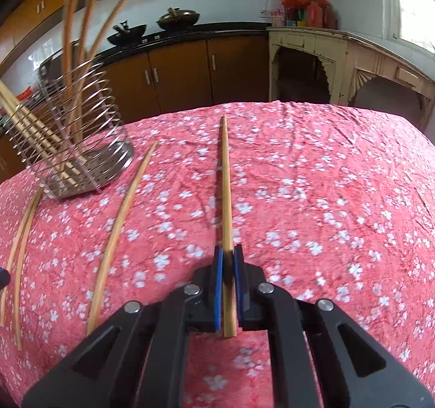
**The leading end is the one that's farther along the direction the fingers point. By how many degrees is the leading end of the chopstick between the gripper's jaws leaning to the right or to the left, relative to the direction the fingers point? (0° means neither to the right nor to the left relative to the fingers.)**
2° to the left.

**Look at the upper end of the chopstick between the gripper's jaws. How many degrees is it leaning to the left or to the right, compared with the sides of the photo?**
1° to the left.

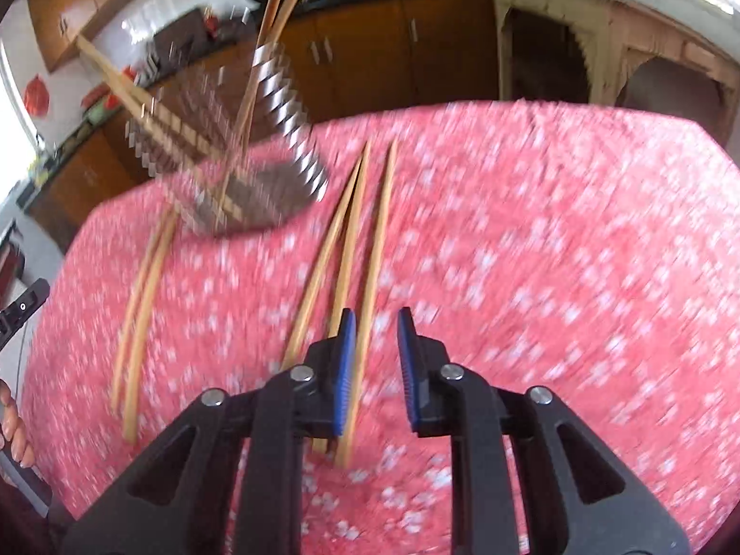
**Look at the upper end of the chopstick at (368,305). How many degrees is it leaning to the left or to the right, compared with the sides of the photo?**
9° to the right.

